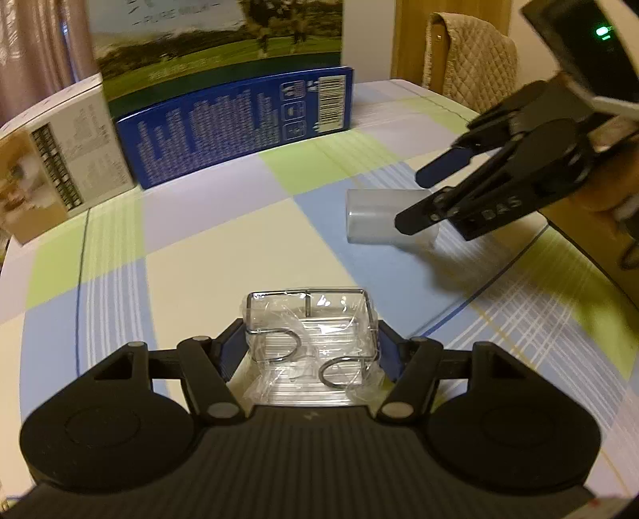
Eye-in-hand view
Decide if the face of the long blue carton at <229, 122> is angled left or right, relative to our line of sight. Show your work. Normal (right, down, forward): (0.49, 0.65, -0.58)
Result: right
